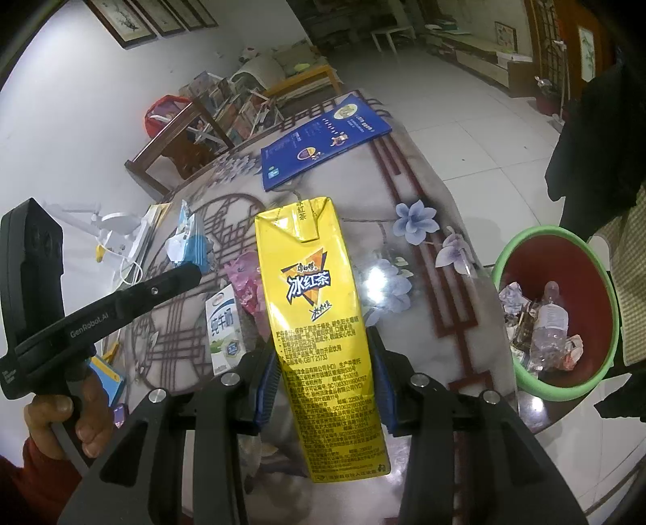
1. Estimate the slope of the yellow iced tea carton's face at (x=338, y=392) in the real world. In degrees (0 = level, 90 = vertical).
29 degrees
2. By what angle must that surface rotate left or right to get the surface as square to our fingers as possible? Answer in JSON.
{"turn": "right", "degrees": 5}
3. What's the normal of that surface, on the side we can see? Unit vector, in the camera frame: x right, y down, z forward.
(-0.07, -0.18, -0.98)
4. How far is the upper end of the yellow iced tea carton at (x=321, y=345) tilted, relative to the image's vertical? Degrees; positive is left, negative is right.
12
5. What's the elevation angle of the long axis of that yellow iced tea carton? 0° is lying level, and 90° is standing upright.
24 degrees
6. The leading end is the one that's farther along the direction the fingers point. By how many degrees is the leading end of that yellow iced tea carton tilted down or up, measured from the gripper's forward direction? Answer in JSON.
{"direction": "up", "degrees": 66}
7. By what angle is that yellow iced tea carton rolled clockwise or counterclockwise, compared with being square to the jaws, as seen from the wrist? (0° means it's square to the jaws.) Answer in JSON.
{"direction": "counterclockwise", "degrees": 13}
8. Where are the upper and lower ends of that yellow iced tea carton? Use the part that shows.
(x=291, y=202) and (x=354, y=483)
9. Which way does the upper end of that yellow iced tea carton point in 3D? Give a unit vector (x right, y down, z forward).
(-0.21, -0.96, 0.19)
